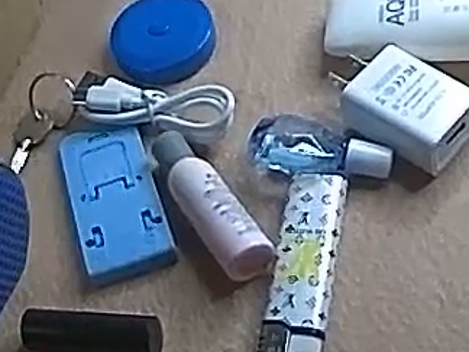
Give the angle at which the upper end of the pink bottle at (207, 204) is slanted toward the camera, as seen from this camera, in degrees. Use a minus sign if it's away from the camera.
-39
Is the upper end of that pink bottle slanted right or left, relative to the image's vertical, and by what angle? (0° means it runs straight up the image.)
37° left
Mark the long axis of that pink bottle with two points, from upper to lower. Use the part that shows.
(154, 133) and (262, 274)
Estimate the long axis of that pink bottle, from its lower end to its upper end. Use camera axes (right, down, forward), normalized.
(-0.49, -0.60, 0.63)
